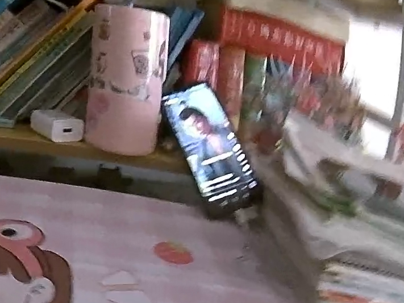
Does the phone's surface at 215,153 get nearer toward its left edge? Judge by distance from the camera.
yes
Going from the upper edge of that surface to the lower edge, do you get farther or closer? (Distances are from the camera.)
closer
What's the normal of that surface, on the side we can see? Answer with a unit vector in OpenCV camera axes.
[0.12, -0.43, -0.90]
